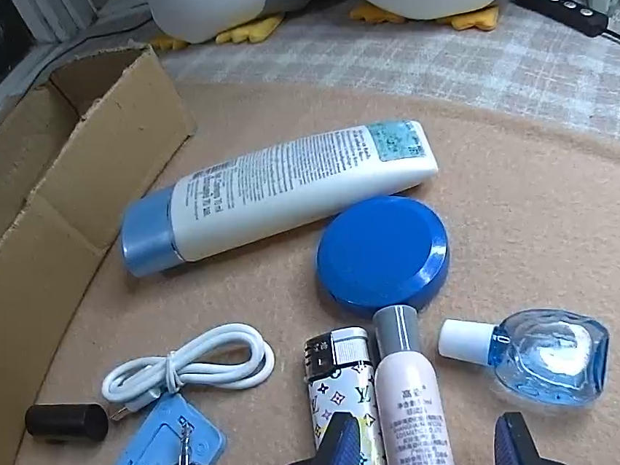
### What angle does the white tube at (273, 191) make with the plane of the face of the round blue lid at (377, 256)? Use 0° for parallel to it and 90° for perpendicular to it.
3 deg

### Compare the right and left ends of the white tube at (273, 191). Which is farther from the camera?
Left

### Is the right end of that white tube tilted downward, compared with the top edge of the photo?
No

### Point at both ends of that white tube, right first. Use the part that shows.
(432, 145) and (121, 251)

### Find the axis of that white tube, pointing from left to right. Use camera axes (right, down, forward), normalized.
x=0.95, y=-0.29, z=-0.11

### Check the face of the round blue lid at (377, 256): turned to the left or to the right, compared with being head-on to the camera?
Left

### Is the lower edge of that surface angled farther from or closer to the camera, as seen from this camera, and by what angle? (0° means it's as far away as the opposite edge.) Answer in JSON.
{"direction": "closer", "degrees": 31}

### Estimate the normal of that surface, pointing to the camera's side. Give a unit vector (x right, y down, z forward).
x=-0.32, y=-0.54, z=-0.78

